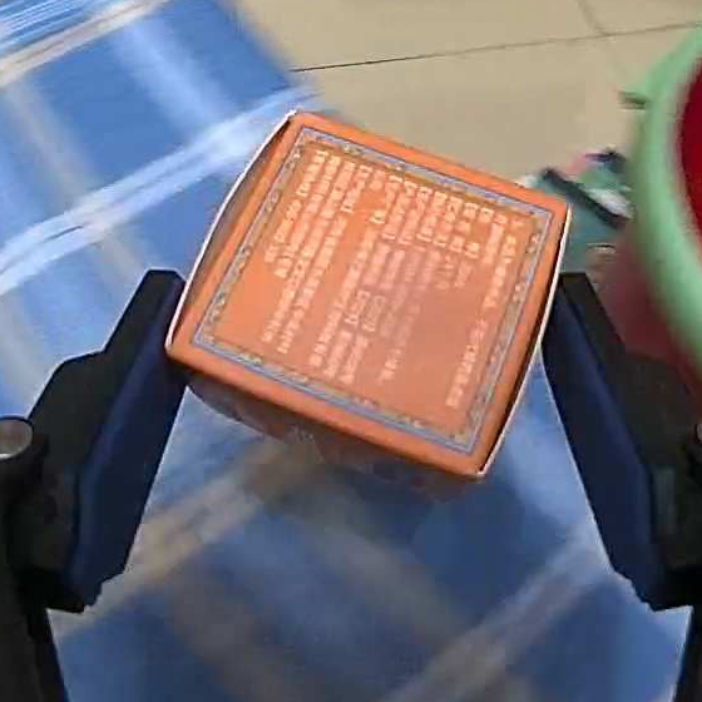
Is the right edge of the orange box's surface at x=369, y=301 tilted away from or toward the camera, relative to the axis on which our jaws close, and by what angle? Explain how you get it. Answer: Normal (right, down, forward): (0.00, -0.33, -0.94)
Line between the fingertips: (1.00, 0.01, -0.02)
Result: 1° away
